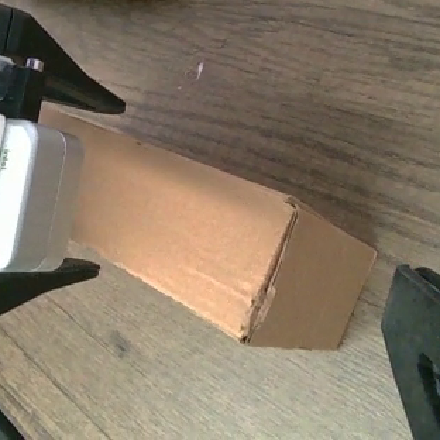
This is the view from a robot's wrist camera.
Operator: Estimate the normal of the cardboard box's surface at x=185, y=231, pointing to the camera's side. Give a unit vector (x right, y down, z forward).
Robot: [-0.44, -0.19, -0.88]
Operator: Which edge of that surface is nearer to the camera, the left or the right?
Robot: right
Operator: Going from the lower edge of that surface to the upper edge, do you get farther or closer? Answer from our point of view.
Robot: farther
